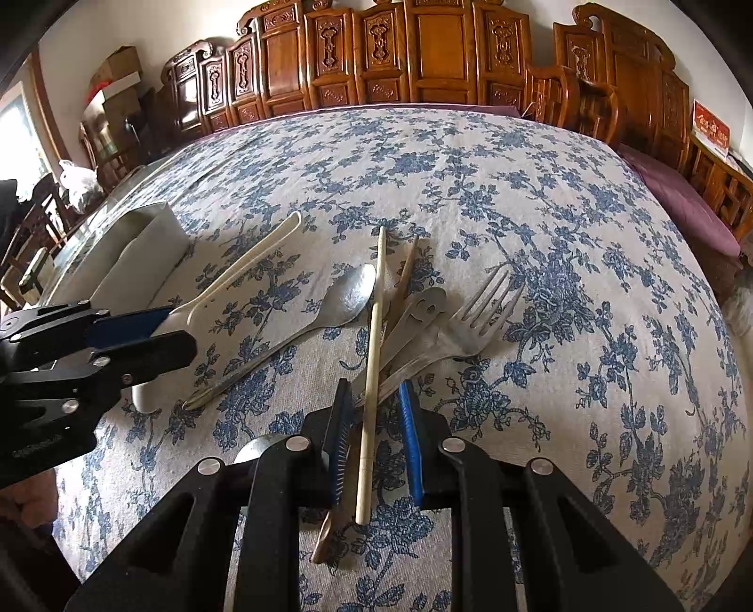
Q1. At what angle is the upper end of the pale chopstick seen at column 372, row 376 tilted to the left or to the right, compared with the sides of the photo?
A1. Right by 4°.

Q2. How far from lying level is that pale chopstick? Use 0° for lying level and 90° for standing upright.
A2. 1°.

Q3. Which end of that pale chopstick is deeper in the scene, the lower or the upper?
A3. Upper.

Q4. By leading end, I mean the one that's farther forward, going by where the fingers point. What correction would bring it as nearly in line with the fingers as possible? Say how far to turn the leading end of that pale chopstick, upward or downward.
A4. Turn it down by 39°.

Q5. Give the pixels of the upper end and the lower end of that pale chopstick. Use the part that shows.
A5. column 383, row 226 and column 361, row 525

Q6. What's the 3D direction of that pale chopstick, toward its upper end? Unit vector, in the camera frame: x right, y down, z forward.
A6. x=0.06, y=-0.78, z=0.62

